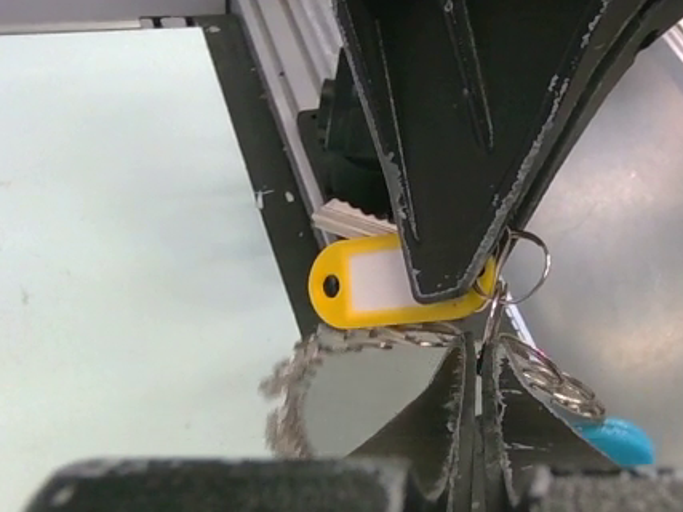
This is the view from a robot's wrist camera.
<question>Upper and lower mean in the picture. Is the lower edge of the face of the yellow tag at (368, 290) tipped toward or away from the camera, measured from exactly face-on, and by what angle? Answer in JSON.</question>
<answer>{"direction": "away", "degrees": 5}</answer>
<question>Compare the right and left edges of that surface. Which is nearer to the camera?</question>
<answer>right</answer>
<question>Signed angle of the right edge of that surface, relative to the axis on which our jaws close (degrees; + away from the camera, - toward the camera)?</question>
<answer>-20</answer>
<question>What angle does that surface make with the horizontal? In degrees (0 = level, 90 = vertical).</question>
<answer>51°</answer>
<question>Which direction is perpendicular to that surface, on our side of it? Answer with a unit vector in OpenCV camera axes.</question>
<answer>x=-0.54, y=0.02, z=-0.84</answer>
